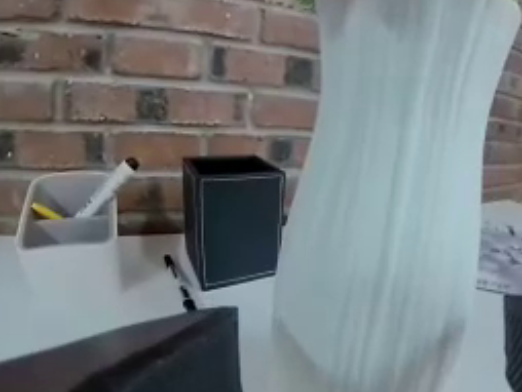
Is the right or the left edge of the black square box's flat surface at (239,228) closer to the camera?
Left.
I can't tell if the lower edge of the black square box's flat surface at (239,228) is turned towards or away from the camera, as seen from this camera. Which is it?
Away.
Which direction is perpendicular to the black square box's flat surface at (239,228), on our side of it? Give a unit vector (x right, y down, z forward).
x=0.34, y=0.32, z=-0.88
